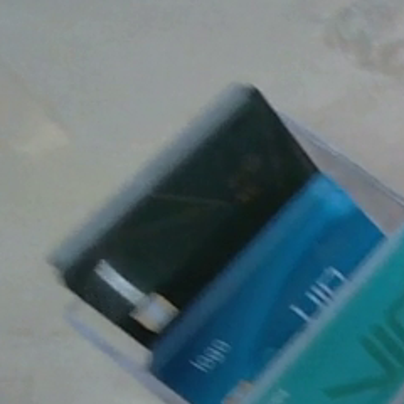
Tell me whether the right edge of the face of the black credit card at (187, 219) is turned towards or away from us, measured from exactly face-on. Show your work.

Normal (right, down, forward): [0.23, 0.03, -0.97]
Result: Away from us

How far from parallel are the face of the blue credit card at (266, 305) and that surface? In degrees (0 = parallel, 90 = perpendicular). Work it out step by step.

Normal (right, down, forward): [0.06, -0.17, -0.98]
Other normal: [0.23, 0.03, -0.97]
Result: 15°

